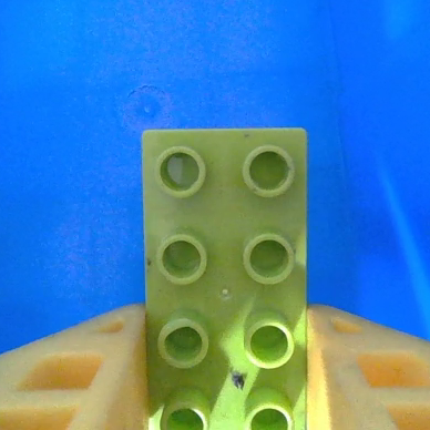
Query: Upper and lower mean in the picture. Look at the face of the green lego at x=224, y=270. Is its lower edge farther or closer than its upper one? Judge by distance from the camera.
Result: farther
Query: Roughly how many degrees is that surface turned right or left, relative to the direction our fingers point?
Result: 2 deg left
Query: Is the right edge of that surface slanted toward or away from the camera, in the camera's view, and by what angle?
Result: 1 deg toward
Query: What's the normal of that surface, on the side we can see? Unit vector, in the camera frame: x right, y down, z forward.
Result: (-0.04, 0.13, -0.99)
